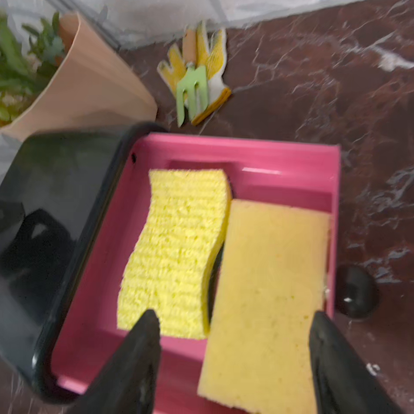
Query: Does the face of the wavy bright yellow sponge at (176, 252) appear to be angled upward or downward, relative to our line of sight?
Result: up
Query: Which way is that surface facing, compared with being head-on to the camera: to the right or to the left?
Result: left
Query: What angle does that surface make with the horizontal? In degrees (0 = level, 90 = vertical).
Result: 18 degrees
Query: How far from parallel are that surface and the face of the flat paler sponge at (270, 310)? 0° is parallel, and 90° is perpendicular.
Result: 1 degree
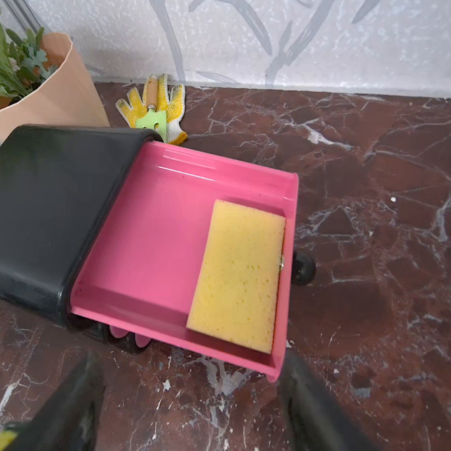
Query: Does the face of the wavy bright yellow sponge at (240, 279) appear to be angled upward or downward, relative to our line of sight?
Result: up
